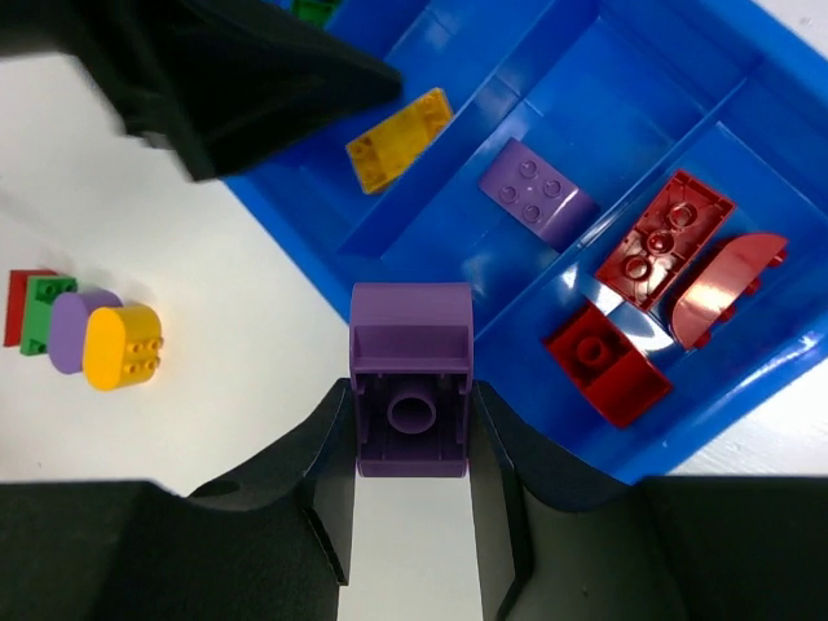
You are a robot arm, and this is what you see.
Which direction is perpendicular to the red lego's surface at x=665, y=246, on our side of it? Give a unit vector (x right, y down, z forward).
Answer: [-0.38, 0.07, -0.92]
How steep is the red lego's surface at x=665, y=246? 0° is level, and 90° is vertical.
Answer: 1°.
